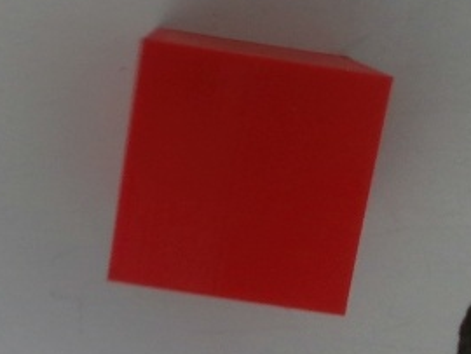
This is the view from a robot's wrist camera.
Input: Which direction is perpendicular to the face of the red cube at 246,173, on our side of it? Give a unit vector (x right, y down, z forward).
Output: [0.07, 0.19, -0.98]
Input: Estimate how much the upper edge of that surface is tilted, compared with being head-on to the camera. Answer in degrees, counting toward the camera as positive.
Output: 11
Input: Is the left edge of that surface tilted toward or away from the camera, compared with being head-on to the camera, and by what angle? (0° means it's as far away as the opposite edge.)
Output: Toward by 5°.
